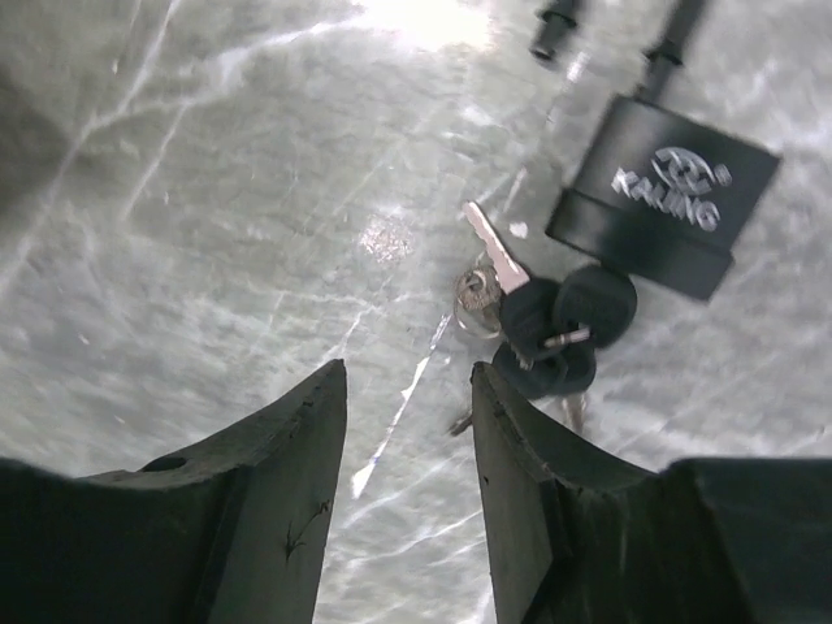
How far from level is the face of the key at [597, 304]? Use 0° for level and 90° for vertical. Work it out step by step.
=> Normal (right, down, forward): [-0.30, 0.28, -0.91]
Up: [-0.18, 0.36, -0.91]
Result: 8 degrees
